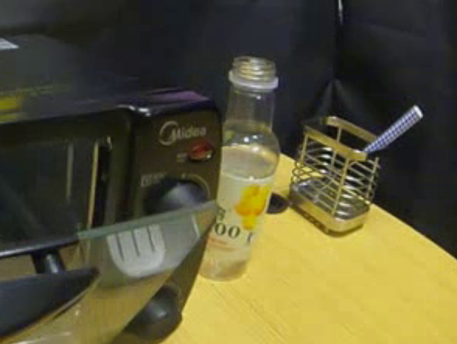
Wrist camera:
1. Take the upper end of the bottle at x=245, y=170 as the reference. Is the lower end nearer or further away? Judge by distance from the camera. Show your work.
Ends: lower x=222, y=281; upper x=252, y=57
Axis, upper to lower (right, down, forward): x=-0.13, y=0.97, z=0.22
Result: Further away.
